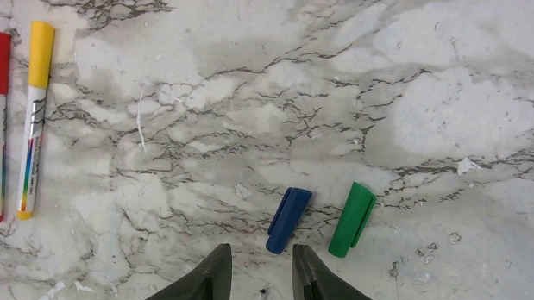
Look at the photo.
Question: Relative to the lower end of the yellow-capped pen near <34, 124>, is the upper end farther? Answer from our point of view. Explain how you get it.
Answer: Ends: upper <44, 22>; lower <23, 219>
Axis, lower to upper (right, down, forward): [0.28, -0.95, -0.11]
Result: no

